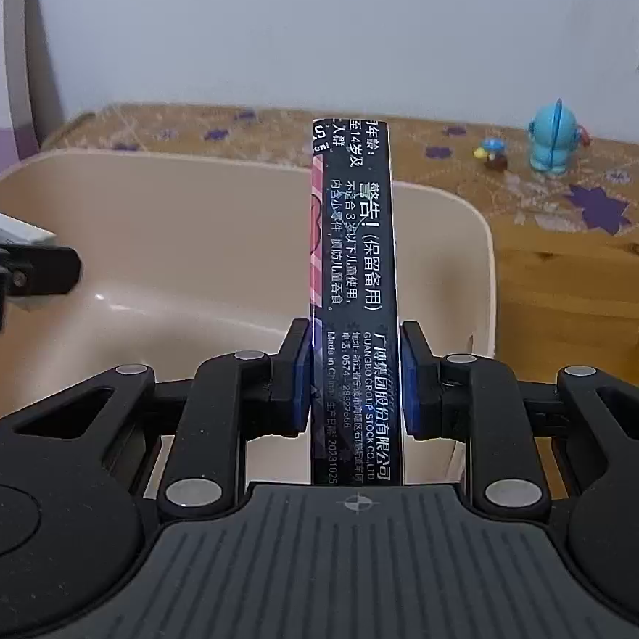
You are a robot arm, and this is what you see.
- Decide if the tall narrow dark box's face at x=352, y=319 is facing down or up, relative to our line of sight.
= Up
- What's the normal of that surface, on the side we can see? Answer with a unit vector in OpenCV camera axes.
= (-0.03, -0.26, -0.96)
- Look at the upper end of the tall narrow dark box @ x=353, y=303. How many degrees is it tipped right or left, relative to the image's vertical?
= Left by 2 degrees
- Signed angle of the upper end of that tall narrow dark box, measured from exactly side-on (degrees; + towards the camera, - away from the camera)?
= -19
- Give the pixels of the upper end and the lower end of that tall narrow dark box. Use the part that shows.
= x=347, y=118 and x=359, y=487
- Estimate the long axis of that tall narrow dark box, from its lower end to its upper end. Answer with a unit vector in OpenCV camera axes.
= (-0.01, -0.96, 0.26)
